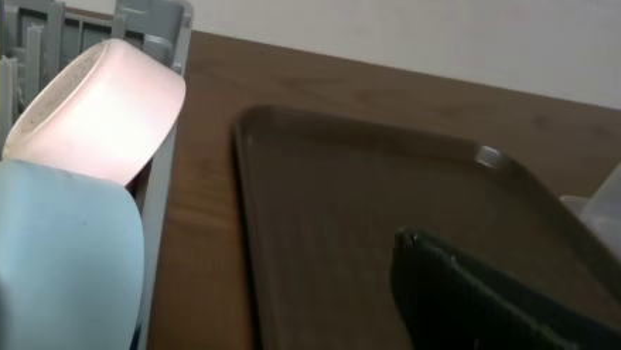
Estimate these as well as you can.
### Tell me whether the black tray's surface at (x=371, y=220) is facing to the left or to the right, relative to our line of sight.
To the right

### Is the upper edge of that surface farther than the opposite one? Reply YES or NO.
YES

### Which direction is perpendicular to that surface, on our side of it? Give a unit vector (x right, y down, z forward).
x=0.35, y=-0.74, z=-0.58

